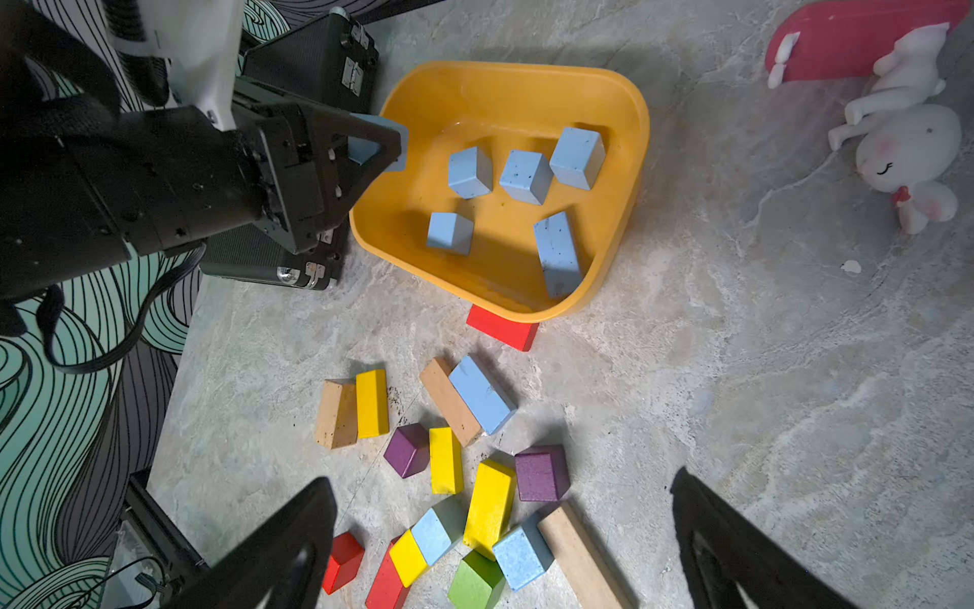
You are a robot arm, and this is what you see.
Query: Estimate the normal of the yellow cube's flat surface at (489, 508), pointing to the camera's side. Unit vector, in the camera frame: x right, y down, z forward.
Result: (-0.48, -0.17, -0.86)
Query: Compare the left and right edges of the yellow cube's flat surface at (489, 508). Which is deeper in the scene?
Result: The left edge
